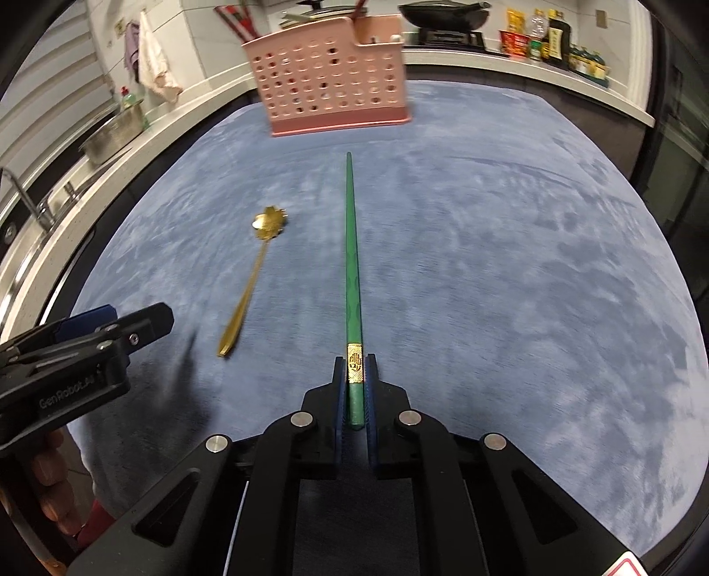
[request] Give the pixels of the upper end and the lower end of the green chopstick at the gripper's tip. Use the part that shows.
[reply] (x=348, y=152) and (x=357, y=429)
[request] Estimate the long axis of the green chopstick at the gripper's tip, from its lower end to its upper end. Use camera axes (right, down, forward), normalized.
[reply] x=-0.03, y=-0.79, z=0.61
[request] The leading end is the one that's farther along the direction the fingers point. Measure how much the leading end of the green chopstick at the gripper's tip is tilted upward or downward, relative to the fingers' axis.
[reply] upward by 39 degrees
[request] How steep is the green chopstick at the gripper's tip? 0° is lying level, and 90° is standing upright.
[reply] 2 degrees
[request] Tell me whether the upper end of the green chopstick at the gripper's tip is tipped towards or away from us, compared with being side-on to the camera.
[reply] away from us
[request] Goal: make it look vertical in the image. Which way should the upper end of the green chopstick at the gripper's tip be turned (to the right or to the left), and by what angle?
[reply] turn it to the right by 2 degrees
